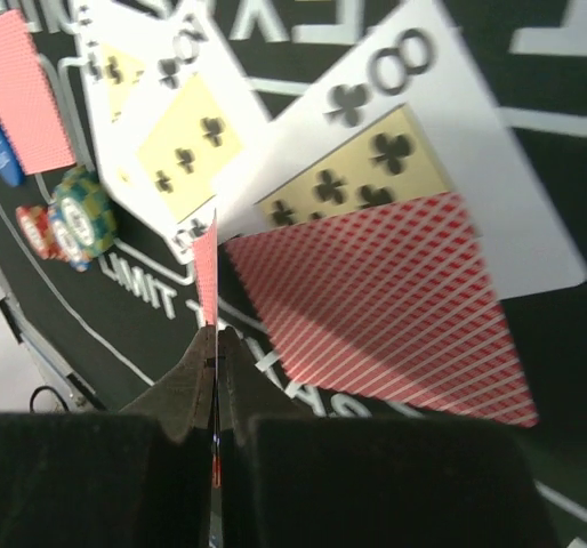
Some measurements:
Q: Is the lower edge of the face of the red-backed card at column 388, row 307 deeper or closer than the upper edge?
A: Deeper
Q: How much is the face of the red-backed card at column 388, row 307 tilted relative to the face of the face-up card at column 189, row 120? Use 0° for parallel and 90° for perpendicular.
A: 0°
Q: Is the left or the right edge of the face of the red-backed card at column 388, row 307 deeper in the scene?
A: Left
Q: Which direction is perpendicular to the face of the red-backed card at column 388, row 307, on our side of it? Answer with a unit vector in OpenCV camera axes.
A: [-0.62, 0.48, -0.62]
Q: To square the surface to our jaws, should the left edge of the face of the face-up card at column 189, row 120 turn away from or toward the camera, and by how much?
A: Turn it 45° toward the camera
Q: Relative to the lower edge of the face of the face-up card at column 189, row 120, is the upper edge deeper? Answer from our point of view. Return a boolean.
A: False
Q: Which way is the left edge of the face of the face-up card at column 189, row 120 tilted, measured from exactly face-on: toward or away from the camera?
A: Away
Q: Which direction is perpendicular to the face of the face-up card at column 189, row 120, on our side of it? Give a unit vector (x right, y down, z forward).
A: [-0.63, 0.48, -0.62]
